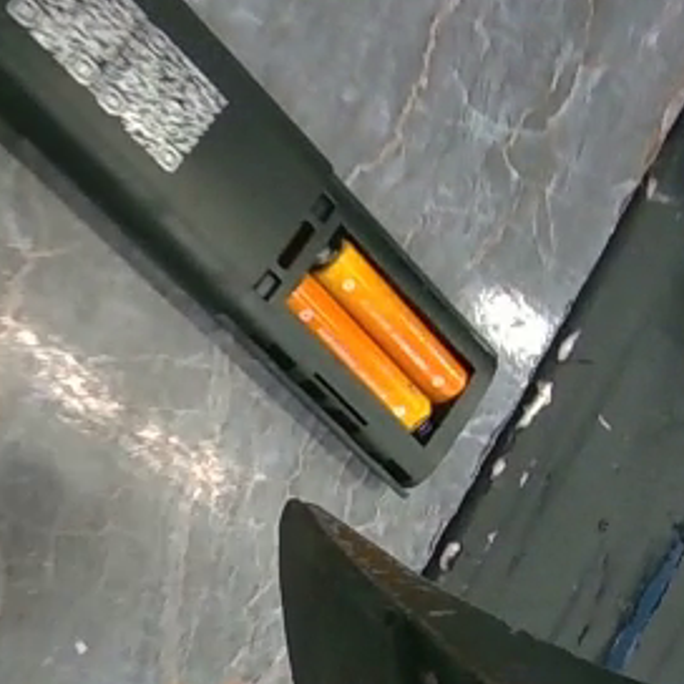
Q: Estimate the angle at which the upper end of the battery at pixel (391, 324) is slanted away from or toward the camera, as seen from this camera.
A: Toward the camera by 29 degrees
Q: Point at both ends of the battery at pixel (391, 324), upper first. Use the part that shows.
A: (326, 255) and (458, 394)
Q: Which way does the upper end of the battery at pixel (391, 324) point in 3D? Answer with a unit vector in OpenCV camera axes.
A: x=-0.61, y=-0.64, z=-0.47
